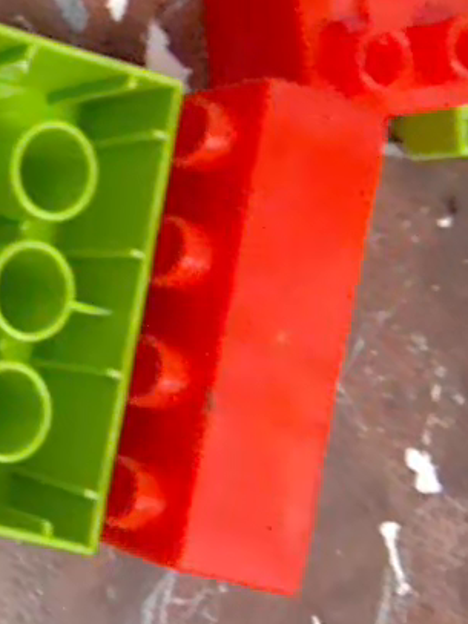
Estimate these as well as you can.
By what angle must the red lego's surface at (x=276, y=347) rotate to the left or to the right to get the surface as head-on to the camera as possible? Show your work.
Normal (right, down, forward): x=0.67, y=0.04, z=-0.74
Result: turn it left by 44 degrees

